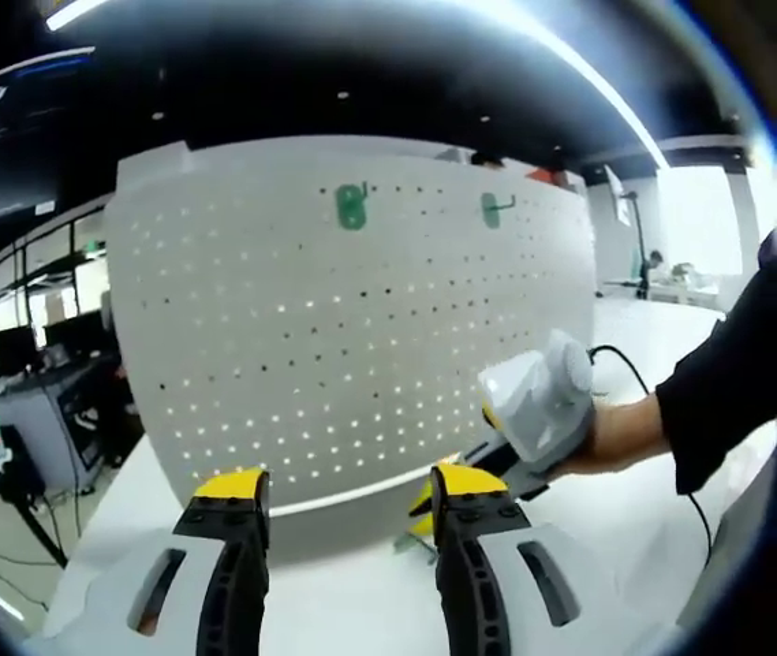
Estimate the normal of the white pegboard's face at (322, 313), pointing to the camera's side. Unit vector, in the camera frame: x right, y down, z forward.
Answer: (0.40, 0.14, -0.90)
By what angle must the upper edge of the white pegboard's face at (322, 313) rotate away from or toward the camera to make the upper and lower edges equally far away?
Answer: turn it away from the camera by 5°
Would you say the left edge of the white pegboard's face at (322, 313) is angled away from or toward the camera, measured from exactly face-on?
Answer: toward
